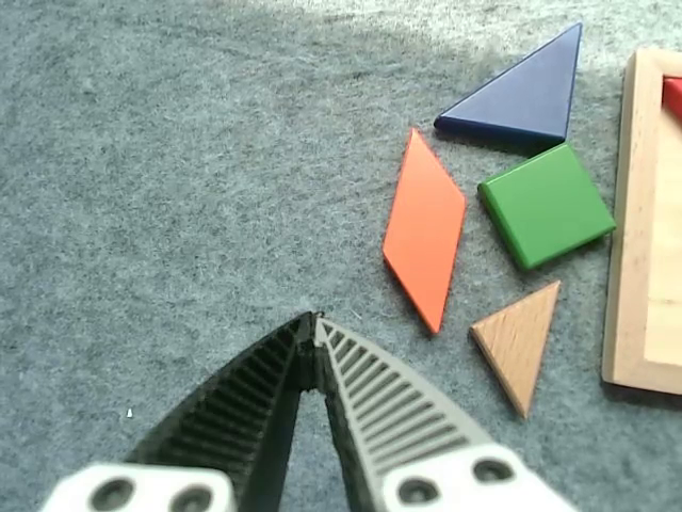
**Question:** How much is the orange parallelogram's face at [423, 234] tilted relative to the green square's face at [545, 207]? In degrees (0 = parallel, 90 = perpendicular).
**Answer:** 1°

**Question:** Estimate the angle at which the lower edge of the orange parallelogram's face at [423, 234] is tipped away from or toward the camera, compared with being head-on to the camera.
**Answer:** 11° toward

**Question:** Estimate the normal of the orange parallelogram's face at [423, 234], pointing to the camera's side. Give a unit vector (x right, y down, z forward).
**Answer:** x=-0.09, y=-0.15, z=-0.99

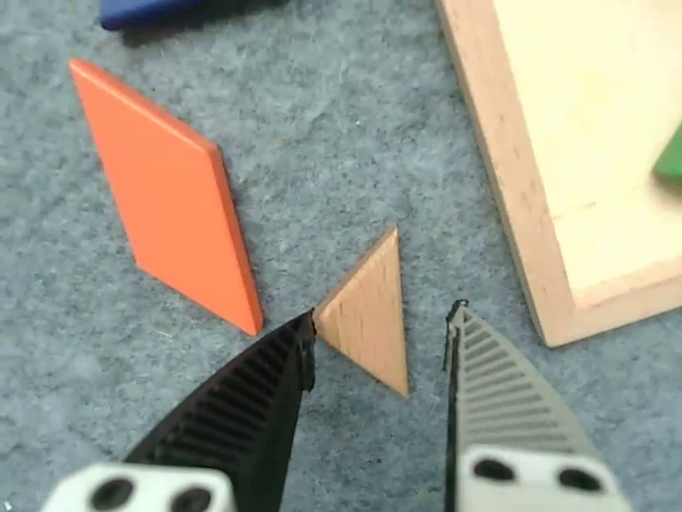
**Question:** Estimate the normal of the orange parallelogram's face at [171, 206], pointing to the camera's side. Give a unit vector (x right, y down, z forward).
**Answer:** x=-0.04, y=0.36, z=-0.93

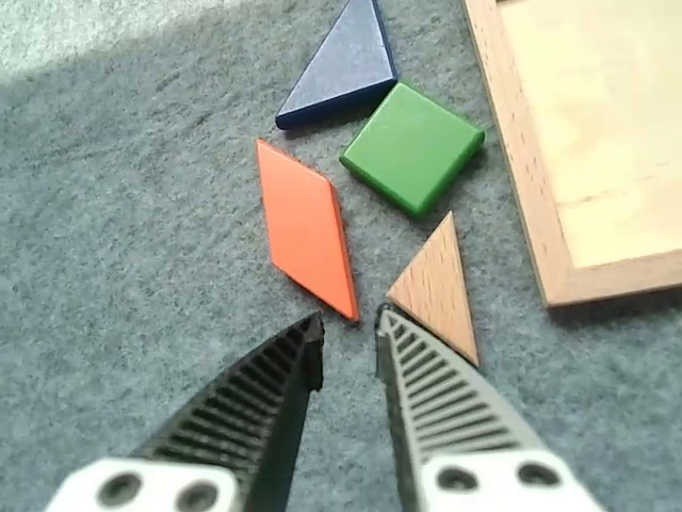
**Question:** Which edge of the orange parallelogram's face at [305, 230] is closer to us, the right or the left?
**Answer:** right

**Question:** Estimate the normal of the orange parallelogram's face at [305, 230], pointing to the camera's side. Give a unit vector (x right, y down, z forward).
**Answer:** x=-0.26, y=-0.20, z=-0.94

